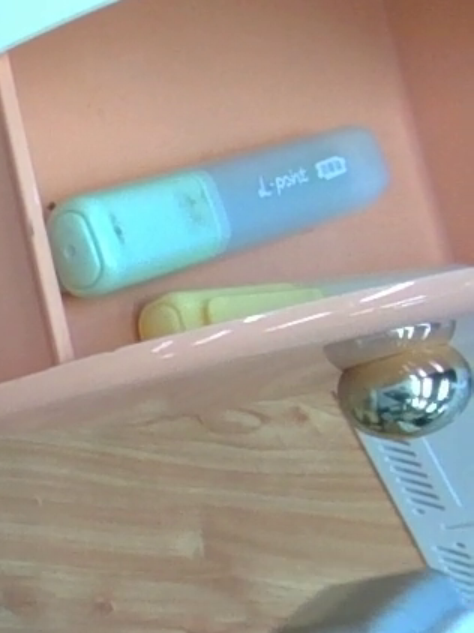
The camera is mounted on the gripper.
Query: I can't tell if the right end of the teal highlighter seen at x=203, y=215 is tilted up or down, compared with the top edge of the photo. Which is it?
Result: up
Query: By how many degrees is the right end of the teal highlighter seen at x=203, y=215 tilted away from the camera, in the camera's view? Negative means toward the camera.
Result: 61
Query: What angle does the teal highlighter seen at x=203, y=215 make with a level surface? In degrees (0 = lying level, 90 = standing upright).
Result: 2°
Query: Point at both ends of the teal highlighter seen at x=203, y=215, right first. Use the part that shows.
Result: x=384, y=160 and x=53, y=260
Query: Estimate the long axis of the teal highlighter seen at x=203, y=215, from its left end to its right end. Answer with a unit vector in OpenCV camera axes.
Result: (0.47, -0.18, 0.86)
